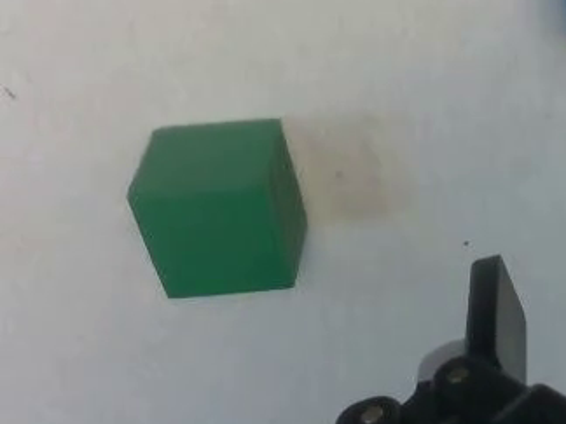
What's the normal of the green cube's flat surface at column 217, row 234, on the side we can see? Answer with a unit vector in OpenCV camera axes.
x=-0.12, y=0.56, z=-0.82
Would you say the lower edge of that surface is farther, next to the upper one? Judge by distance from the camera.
Yes
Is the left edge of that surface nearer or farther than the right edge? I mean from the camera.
Farther
